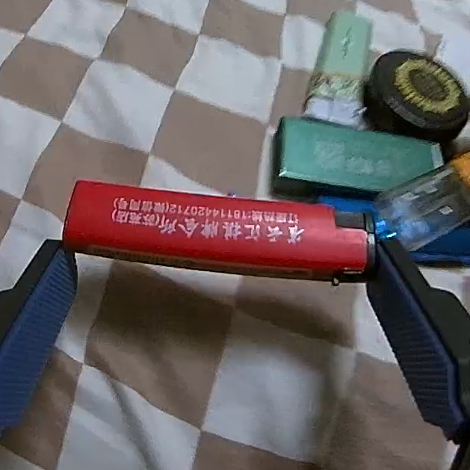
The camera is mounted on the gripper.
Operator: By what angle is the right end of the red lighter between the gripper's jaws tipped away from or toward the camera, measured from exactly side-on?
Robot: Away by 1°.
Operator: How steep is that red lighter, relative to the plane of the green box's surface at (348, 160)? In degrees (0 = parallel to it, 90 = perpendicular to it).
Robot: 2°.
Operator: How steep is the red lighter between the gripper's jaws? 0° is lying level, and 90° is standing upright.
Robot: 2°.
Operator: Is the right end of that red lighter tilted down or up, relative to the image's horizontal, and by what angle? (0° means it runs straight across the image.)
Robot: Down by 7°.
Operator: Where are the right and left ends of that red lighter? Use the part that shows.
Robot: (373, 248) and (66, 213)
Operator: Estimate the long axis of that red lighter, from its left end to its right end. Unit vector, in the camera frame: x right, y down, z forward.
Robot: [0.99, 0.11, 0.04]
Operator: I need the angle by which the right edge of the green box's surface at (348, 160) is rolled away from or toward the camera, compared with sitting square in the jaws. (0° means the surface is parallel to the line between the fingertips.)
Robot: Away by 4°.
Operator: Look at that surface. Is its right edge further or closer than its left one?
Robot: Further.
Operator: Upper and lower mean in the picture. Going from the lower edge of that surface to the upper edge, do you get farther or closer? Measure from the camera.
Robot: Farther.
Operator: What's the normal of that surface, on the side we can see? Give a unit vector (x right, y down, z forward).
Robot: [0.12, -0.41, -0.90]
